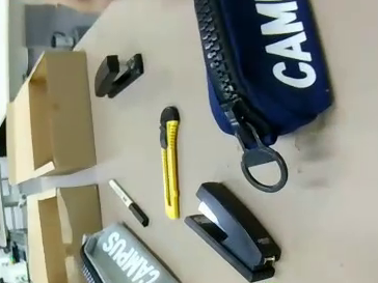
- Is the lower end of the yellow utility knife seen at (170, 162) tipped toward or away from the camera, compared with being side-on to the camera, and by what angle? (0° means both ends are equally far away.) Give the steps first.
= Ends: lower (172, 218); upper (167, 107)
Axis, upper to lower (right, down, forward): (0.04, 1.00, 0.04)
Result: 6 degrees away from the camera
